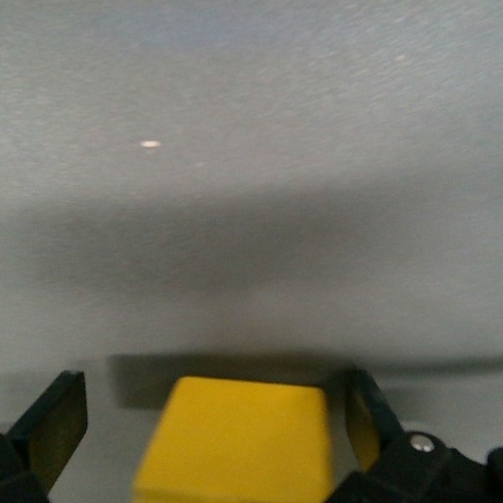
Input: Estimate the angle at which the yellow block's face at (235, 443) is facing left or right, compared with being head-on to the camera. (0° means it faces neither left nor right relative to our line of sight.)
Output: 1 deg right
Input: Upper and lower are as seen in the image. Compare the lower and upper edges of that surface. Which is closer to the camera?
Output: Lower
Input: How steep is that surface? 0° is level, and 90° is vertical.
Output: 88 deg
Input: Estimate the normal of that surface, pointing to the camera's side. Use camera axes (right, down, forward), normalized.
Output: x=0.02, y=-0.95, z=-0.30
